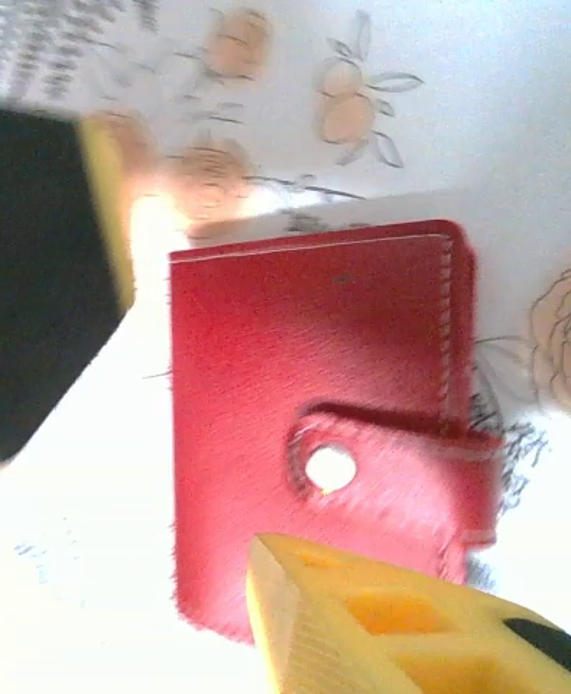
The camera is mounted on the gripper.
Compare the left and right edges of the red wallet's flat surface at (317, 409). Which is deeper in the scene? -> the left edge
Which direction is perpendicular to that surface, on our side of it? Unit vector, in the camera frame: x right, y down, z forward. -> [-0.39, 0.06, -0.92]
